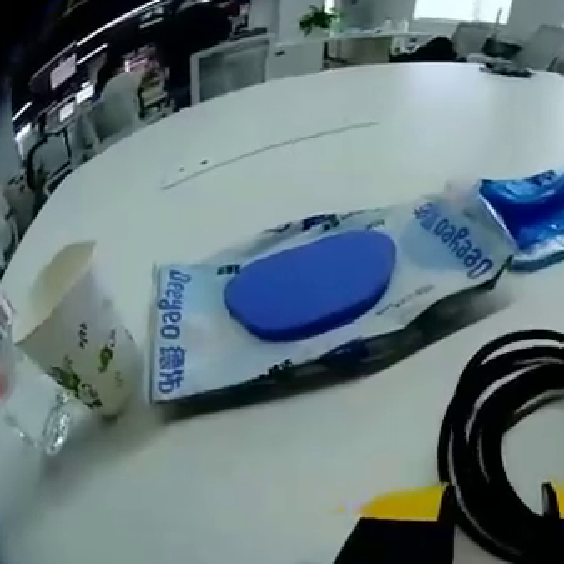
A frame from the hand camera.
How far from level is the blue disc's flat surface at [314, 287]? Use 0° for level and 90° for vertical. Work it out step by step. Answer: Normal (right, down, forward): [-0.25, -0.73, -0.63]
Up: [-0.25, -0.73, -0.63]
Result: 0°
